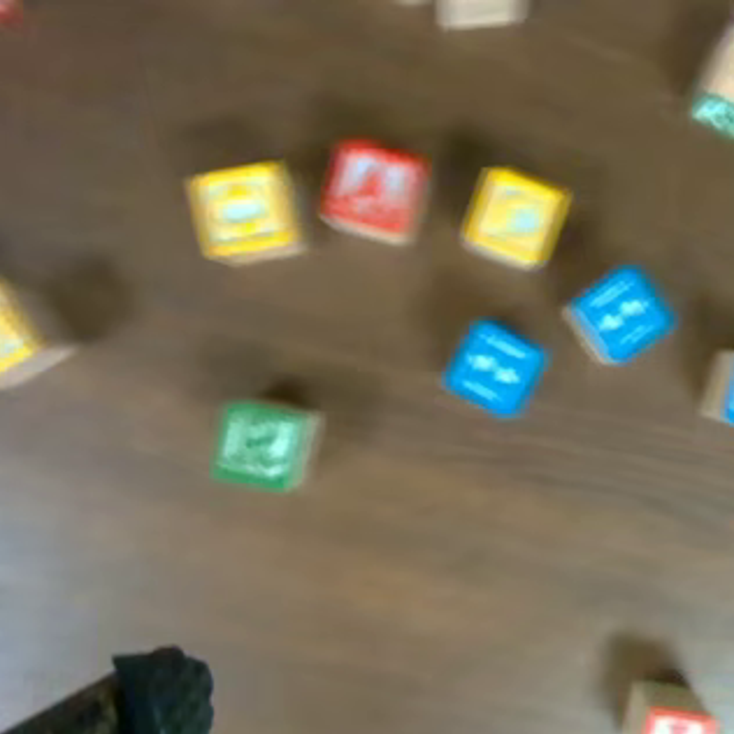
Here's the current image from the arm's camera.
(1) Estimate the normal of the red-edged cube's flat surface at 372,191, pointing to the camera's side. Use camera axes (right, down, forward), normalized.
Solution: (-0.13, 0.02, -0.99)
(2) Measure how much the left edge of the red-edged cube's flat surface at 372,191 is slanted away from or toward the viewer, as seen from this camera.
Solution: 7 degrees away
